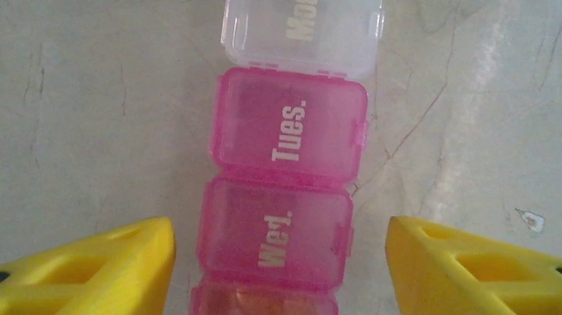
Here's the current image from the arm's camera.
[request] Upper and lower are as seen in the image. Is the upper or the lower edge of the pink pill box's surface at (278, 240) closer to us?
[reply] Upper.
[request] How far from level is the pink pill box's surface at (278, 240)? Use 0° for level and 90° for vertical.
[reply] 2°.
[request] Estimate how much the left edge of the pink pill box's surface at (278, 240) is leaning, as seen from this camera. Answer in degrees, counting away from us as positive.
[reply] -1
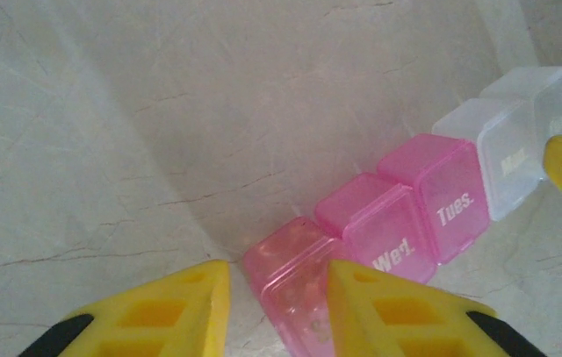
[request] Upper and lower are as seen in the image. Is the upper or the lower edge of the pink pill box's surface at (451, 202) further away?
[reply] Lower.
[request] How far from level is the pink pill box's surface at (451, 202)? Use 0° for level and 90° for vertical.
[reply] 5°.
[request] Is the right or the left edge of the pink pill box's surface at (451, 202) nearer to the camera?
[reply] Left.
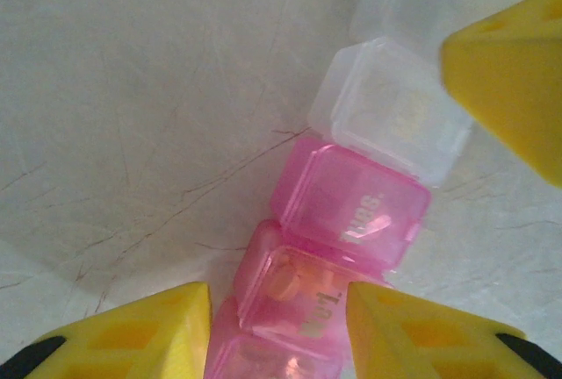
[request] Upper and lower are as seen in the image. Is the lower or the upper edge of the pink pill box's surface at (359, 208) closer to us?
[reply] Upper.
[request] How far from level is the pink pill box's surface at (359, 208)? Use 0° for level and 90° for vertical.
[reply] 2°.
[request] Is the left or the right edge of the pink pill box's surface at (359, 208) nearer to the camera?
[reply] Left.
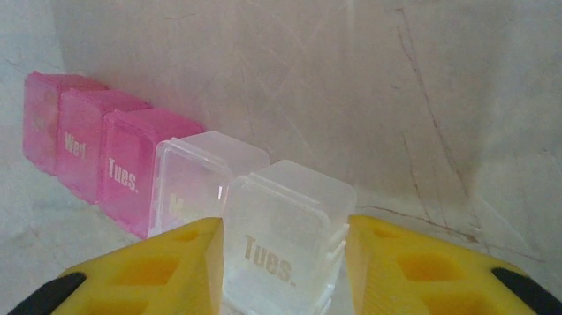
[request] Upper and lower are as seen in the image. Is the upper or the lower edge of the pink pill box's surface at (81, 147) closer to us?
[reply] Upper.
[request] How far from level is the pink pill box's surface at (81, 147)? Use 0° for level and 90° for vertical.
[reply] 4°.
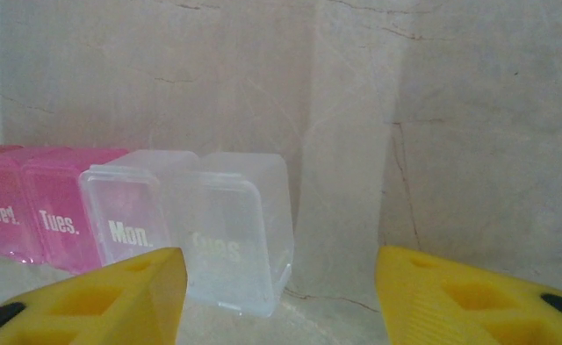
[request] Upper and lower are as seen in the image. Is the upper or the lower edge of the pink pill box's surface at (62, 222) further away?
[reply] Lower.
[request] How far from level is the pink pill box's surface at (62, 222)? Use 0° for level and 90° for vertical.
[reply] 12°.
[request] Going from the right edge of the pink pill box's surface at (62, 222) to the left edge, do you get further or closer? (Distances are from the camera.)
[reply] Further.
